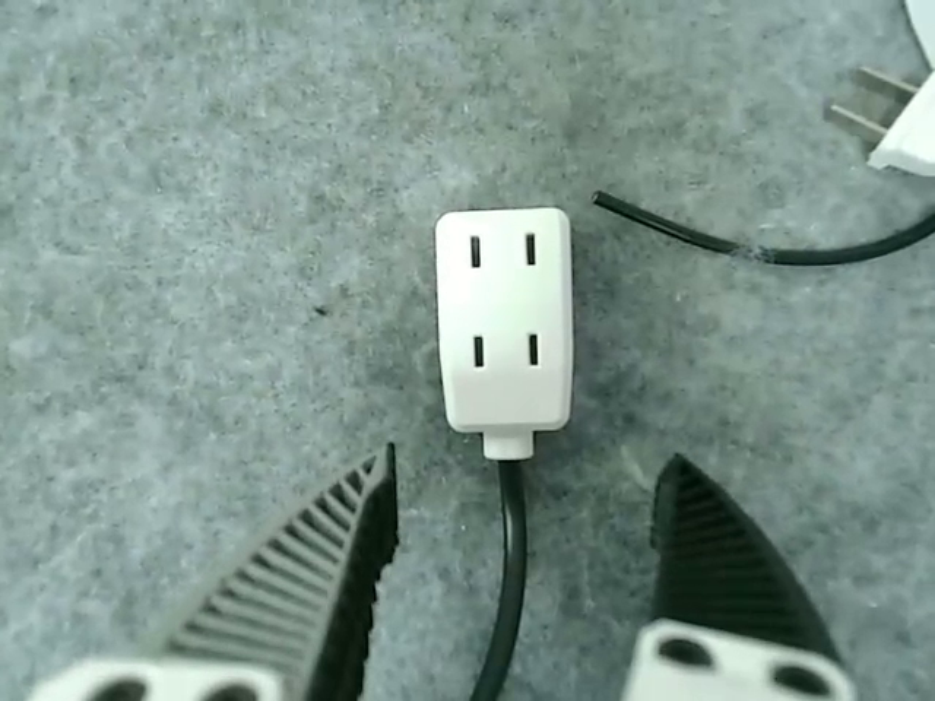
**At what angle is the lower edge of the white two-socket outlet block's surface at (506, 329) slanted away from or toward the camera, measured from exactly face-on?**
1 degree away.

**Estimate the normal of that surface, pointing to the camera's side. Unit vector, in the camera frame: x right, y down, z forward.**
x=-0.05, y=0.05, z=-1.00

